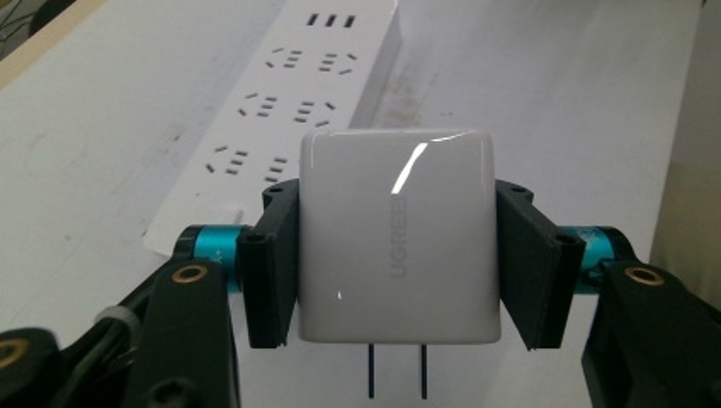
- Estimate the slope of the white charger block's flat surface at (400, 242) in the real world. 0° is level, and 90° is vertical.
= 22°
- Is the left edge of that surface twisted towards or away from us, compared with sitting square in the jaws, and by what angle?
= 7° away
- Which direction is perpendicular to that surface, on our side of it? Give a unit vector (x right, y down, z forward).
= (-0.12, -0.11, -0.99)
